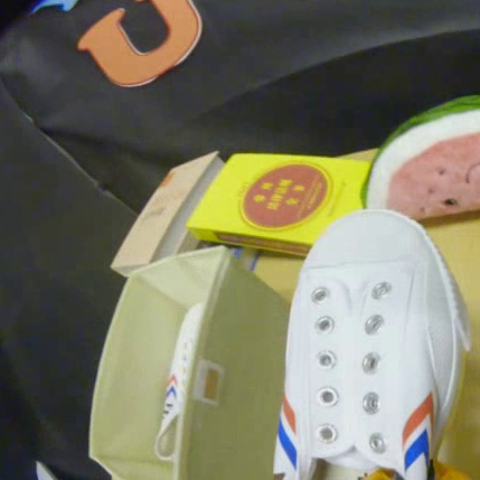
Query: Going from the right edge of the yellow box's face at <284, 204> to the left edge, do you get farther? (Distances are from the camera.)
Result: Yes
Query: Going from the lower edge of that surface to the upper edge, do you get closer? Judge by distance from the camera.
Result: No
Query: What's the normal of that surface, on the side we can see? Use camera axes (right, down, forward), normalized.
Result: [-0.37, -0.53, -0.76]
